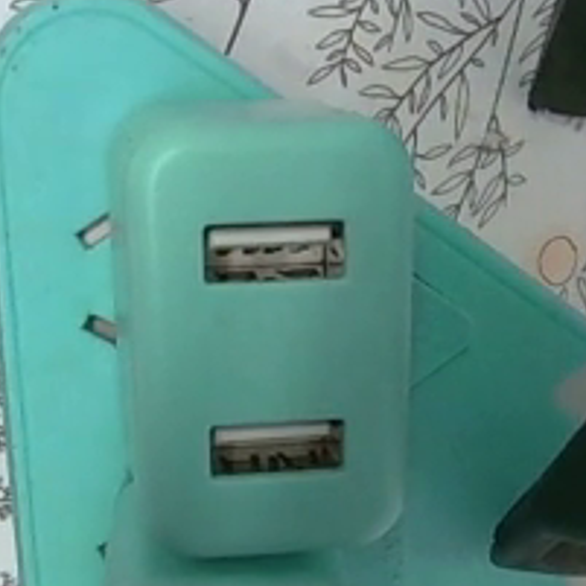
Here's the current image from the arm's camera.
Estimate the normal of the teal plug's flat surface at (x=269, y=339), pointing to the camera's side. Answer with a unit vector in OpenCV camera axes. (0.16, 0.21, -0.97)
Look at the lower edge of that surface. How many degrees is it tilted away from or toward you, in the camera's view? away by 14°
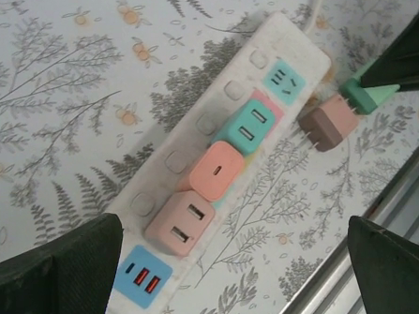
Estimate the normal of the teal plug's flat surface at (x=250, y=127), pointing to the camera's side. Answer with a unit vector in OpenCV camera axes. (0.33, -0.23, -0.92)
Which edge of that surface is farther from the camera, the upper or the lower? upper
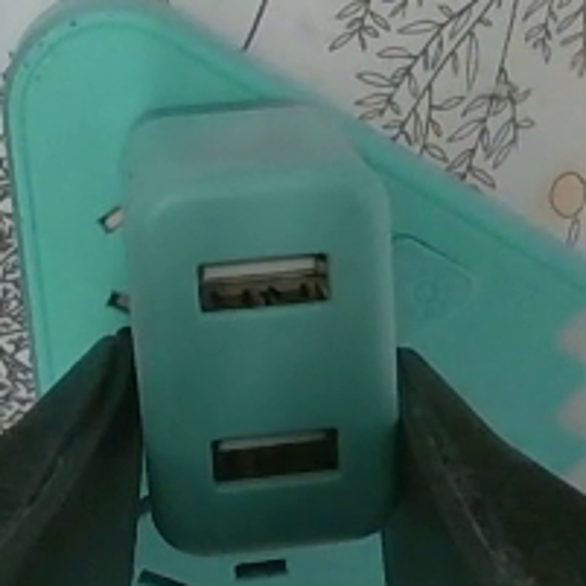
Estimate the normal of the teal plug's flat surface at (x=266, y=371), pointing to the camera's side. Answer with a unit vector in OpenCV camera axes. (0.08, 0.30, -0.95)
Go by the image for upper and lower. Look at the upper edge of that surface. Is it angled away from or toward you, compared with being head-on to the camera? toward
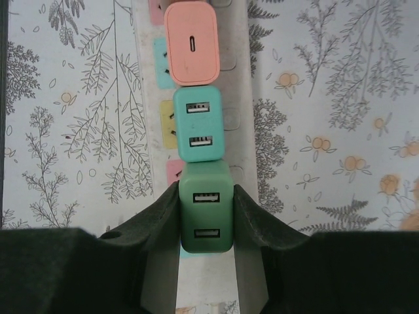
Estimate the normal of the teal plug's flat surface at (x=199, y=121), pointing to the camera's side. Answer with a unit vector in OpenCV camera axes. (0.09, 0.13, -0.99)
